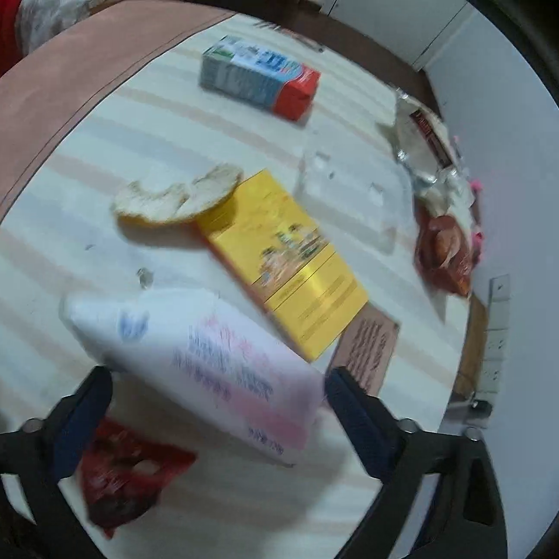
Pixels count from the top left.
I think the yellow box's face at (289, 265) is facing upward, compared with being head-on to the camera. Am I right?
yes
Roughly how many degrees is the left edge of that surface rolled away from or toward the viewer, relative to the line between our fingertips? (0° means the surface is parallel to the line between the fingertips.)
toward by 8°
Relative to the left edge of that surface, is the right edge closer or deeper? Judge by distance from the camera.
deeper
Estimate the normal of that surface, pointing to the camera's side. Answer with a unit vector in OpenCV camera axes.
[0.35, -0.18, -0.92]
